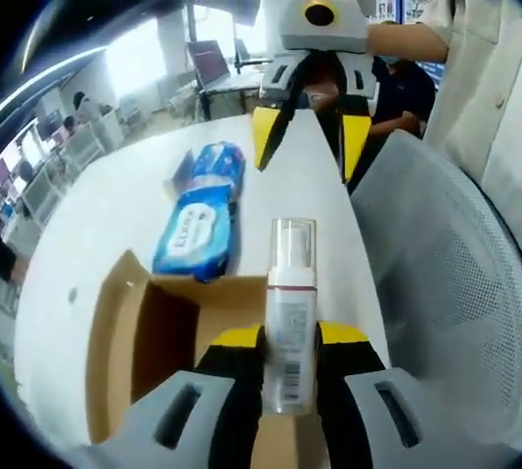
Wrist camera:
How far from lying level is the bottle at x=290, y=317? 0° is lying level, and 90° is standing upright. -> 13 deg.
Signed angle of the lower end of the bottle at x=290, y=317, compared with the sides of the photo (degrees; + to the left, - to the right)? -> 1
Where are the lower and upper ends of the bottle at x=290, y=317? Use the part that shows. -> x=287, y=414 and x=292, y=218
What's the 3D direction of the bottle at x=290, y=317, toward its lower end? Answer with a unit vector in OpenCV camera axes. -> x=-0.08, y=0.91, z=-0.40
